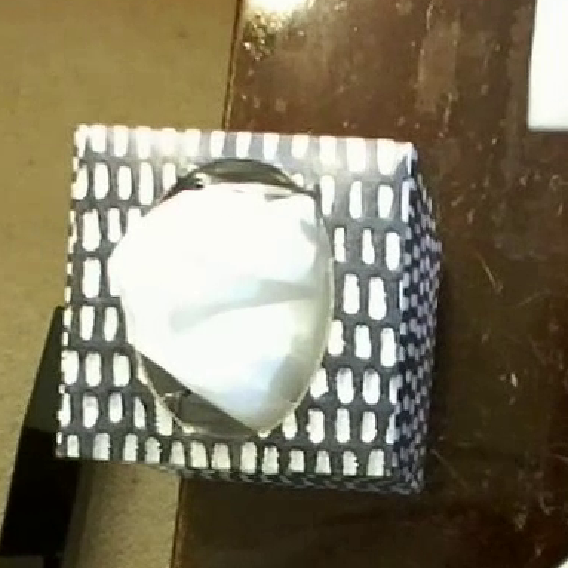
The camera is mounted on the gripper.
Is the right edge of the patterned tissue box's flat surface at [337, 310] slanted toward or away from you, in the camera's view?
Toward me.
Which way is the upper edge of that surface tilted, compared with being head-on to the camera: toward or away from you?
Away from me.
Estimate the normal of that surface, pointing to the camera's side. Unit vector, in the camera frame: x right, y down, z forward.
x=-0.19, y=-0.18, z=-0.96
